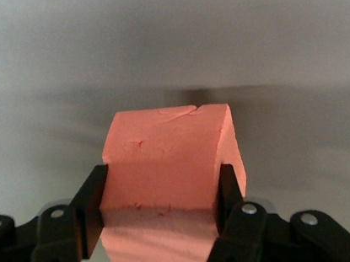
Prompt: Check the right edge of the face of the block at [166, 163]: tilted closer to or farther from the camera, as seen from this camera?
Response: closer

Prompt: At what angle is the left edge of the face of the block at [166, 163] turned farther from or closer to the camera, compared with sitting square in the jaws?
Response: farther by 12 degrees

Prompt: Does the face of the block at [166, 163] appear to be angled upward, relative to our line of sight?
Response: yes

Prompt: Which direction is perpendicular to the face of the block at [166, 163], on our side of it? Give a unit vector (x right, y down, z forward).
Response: [-0.23, -0.63, -0.74]

